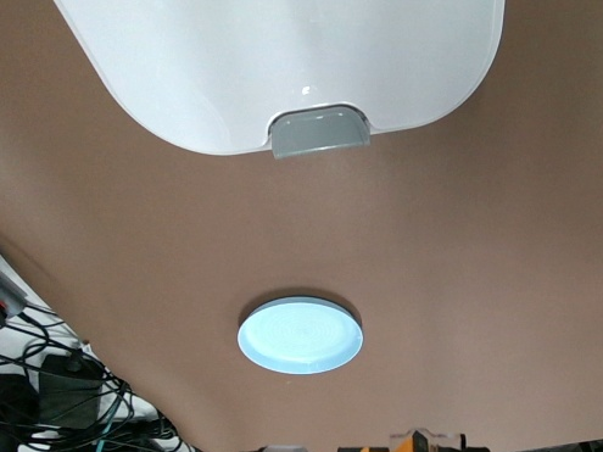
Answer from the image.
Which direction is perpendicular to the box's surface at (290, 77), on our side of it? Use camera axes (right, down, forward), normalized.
(-0.02, 0.65, -0.76)

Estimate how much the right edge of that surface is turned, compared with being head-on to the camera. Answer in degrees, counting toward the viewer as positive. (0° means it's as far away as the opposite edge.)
3

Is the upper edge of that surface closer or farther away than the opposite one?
closer

